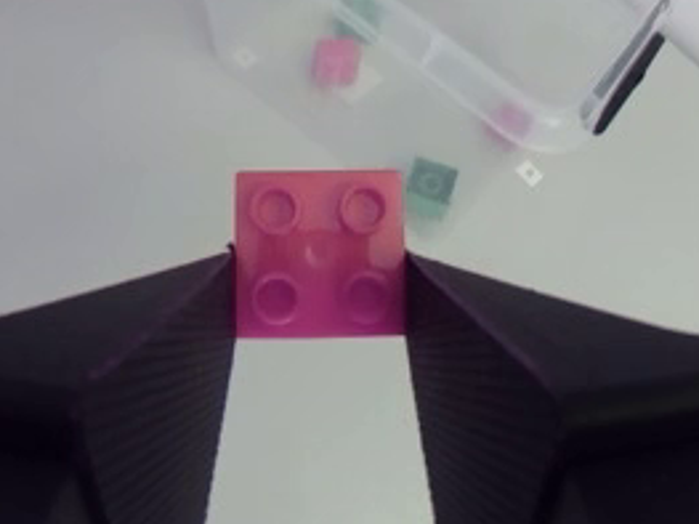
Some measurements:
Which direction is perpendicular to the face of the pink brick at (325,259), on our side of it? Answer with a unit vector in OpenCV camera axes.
(0.07, 0.07, -1.00)

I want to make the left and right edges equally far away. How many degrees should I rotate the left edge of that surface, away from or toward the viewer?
turn it 2° away from the viewer

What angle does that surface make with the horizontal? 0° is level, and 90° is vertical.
27°

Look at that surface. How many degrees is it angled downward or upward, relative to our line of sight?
4° down

